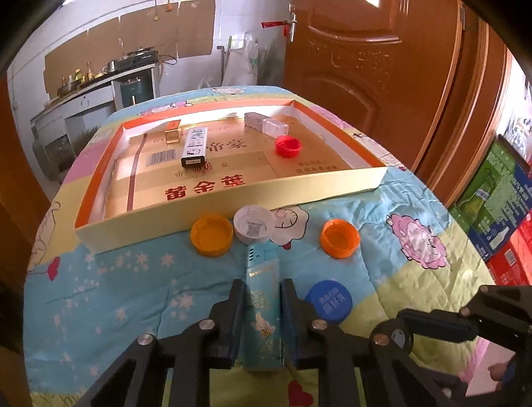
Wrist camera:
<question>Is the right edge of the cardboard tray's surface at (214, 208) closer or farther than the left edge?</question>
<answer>farther</answer>
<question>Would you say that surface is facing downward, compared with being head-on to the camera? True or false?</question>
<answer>true</answer>
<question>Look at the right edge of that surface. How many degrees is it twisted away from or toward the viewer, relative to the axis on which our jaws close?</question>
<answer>21° away</answer>
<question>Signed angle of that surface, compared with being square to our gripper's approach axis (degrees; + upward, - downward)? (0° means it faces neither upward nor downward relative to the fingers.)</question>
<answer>-39</answer>
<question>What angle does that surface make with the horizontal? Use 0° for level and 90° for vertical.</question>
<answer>89°</answer>
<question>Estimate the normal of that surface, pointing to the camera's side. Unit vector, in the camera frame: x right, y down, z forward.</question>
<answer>(0.36, 0.68, -0.64)</answer>
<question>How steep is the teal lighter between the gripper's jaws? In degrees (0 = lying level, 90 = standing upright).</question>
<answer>3°</answer>
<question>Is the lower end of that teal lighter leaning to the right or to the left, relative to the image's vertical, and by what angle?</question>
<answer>1° left</answer>
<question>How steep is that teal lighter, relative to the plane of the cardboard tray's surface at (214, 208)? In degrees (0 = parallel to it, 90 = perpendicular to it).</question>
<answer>69°</answer>
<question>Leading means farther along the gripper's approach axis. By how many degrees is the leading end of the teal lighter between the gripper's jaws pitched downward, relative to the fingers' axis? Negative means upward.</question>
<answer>-39</answer>
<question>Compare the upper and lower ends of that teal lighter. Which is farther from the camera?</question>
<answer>upper</answer>
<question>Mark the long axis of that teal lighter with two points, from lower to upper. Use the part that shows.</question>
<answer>(261, 371) and (262, 242)</answer>
